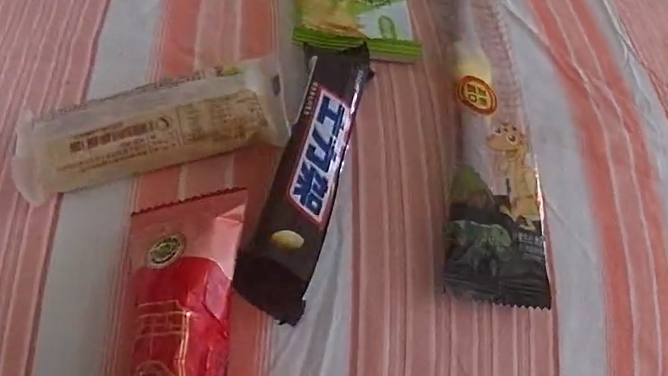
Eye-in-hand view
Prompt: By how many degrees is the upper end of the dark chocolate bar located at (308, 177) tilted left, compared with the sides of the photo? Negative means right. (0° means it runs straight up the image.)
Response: -18

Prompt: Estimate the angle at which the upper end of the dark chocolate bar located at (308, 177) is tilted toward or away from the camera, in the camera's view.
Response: 29 degrees away from the camera.

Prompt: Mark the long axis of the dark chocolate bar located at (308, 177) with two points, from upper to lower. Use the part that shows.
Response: (348, 40) and (259, 313)

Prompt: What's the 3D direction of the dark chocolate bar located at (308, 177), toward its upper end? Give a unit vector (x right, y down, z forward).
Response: (0.27, -0.85, 0.44)

